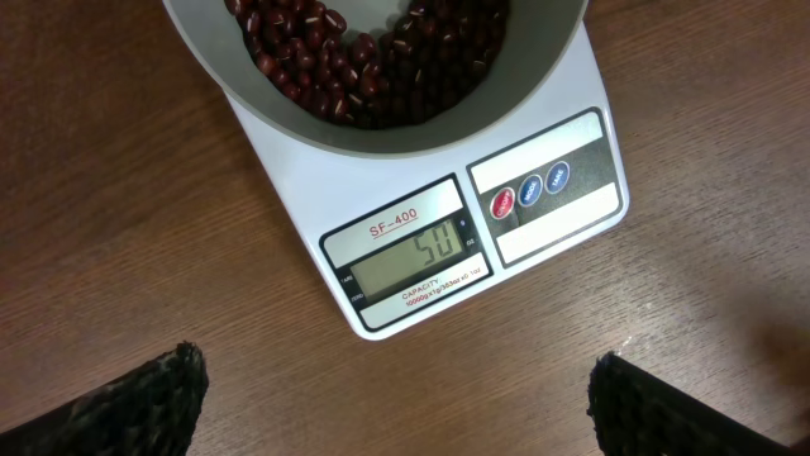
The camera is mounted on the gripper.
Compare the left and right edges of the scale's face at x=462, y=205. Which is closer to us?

The left edge

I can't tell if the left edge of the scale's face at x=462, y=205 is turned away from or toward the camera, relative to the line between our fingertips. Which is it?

Toward the camera

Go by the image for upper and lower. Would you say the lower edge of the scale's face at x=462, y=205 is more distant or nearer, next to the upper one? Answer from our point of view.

More distant

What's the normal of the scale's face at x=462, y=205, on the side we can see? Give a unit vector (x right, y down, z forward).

[0.17, 0.28, -0.95]

